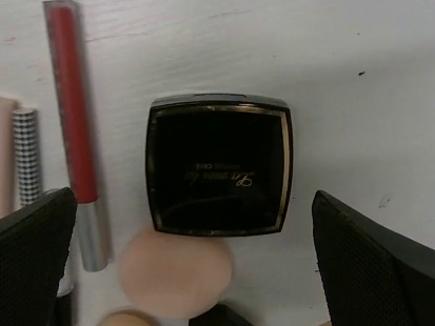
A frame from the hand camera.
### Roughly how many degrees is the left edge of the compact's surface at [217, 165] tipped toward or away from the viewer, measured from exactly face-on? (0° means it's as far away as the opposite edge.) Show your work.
Normal (right, down, forward): (0.00, 0.33, -0.95)
Result: 0°

